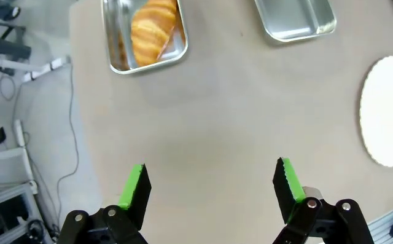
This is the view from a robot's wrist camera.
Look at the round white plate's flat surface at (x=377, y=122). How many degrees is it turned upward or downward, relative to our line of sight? 5 degrees downward
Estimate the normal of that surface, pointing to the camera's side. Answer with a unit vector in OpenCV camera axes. [-0.07, 0.07, -1.00]
